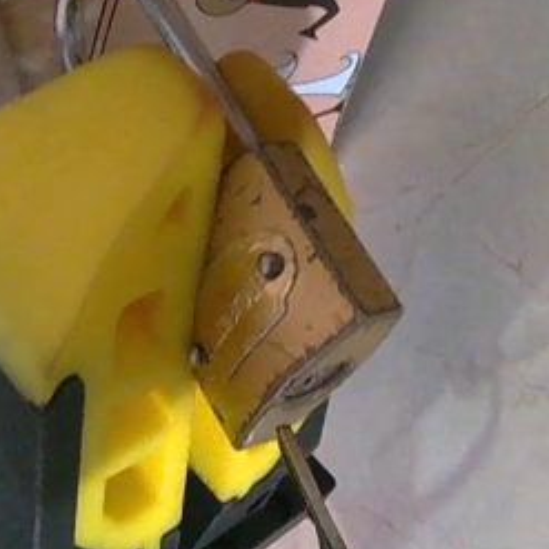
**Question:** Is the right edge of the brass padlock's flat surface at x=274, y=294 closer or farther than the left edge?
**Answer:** Closer

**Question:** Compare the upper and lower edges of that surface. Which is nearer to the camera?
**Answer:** Upper

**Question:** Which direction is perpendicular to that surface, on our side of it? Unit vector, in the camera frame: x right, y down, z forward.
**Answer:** [-0.61, 0.11, -0.79]

